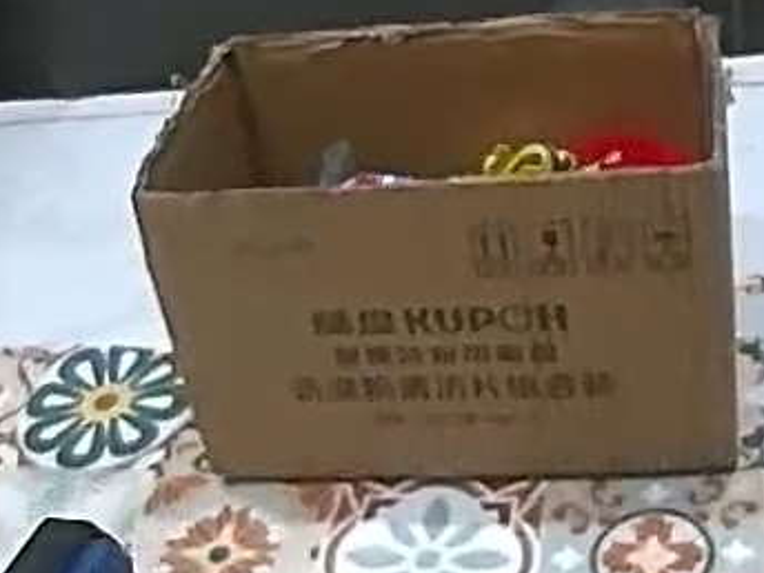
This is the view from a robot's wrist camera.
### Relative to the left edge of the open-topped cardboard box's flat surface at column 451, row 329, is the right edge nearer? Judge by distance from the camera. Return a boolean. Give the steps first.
Normal (right, down, forward): [-0.19, 0.59, -0.79]
Result: true

